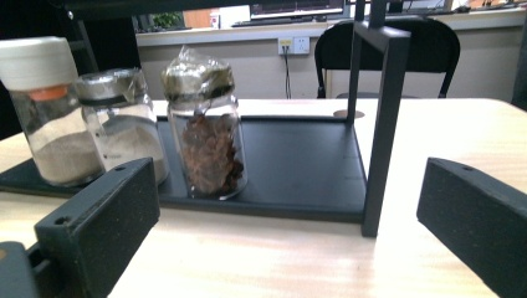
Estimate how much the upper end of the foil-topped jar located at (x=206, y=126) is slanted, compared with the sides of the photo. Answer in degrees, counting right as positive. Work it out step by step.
Ends: upper (x=193, y=46); lower (x=218, y=200)
Result: -9

